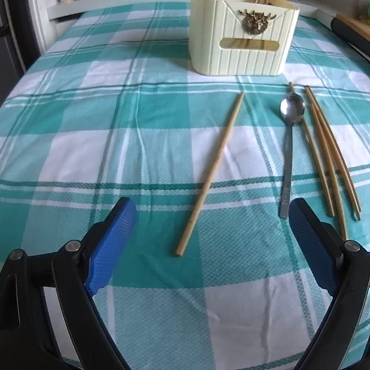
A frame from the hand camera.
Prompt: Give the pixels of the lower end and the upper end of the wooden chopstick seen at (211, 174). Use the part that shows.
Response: (177, 256) and (243, 91)

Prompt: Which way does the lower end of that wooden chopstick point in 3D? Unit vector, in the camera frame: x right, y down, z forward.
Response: x=-0.38, y=0.81, z=-0.46

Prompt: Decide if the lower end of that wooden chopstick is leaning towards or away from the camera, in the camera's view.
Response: Towards the camera

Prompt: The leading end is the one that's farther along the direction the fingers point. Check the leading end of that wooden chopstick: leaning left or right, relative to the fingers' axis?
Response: Right

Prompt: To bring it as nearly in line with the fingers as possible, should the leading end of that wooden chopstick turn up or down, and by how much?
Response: Turn it down by 32 degrees

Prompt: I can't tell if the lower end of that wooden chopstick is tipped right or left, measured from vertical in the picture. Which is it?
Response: Left

